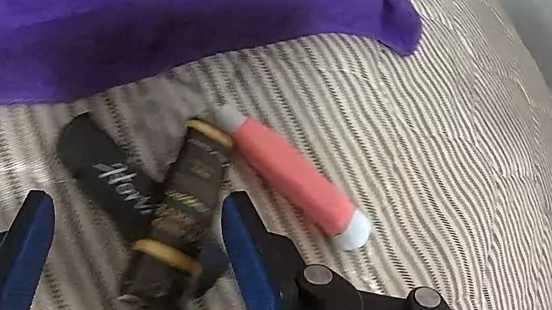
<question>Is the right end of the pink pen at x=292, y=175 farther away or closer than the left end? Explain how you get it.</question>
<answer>Ends: right x=363, y=244; left x=218, y=106
Axis, left to right (right, down, forward): [0.73, 0.67, 0.16]
Result: farther away</answer>
